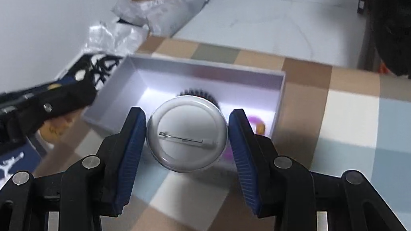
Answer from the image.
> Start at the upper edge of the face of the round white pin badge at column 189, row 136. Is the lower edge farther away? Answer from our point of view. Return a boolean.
false
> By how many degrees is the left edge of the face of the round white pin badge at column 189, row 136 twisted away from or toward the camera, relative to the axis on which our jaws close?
away by 1 degree
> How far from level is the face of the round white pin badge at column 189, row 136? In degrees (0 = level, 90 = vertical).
20 degrees
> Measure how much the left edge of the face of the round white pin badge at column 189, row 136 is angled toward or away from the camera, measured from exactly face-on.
0 degrees
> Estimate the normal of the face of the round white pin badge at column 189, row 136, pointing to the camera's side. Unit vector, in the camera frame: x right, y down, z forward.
[0.05, -0.35, -0.94]
